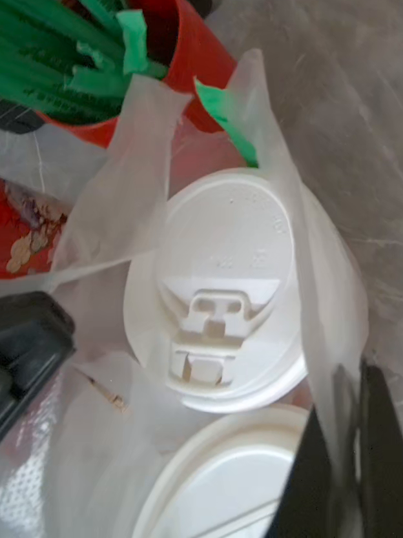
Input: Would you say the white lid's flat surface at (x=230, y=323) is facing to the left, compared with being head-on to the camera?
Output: yes
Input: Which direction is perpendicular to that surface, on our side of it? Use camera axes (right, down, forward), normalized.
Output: (-0.45, -0.07, -0.89)
